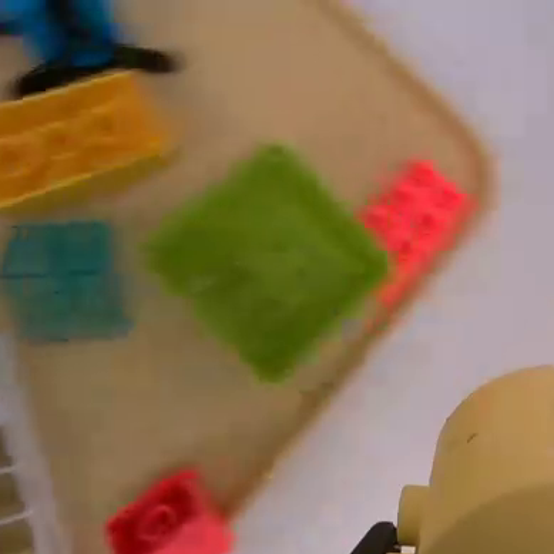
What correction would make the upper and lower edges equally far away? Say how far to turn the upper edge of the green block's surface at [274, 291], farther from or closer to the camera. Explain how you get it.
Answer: Normal (right, down, forward): (-0.04, -0.13, -0.99)
Result: Turn it closer to the camera by 6°.
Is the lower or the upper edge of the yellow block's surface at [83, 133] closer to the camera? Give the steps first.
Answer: Normal (right, down, forward): (0.04, -0.17, -0.98)
Result: Lower.
